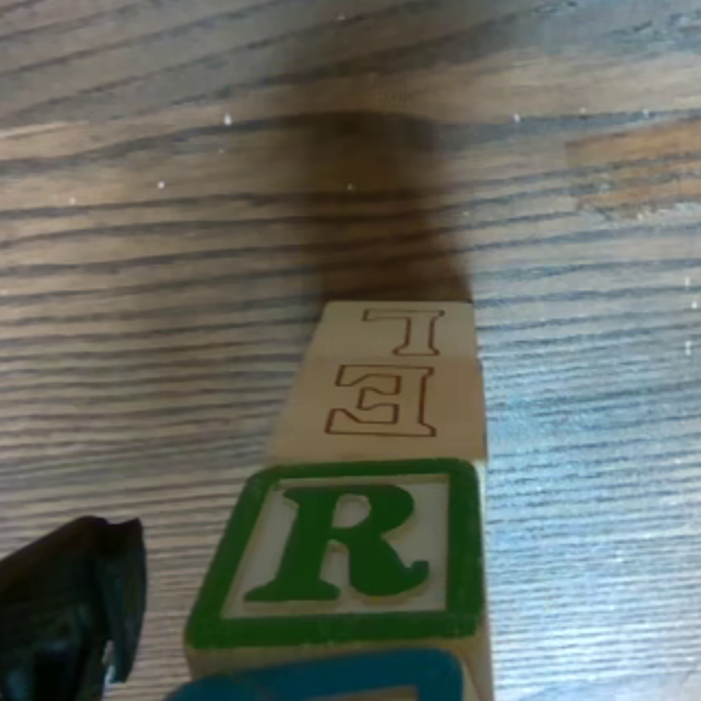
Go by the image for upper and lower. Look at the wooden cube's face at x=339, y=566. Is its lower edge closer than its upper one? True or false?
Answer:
True
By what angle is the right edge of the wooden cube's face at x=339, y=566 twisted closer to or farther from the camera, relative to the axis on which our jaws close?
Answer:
4° closer
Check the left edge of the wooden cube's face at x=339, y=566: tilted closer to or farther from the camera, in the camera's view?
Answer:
Farther
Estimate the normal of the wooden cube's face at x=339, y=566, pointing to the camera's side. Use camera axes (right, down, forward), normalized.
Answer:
(-0.12, -0.89, -0.44)
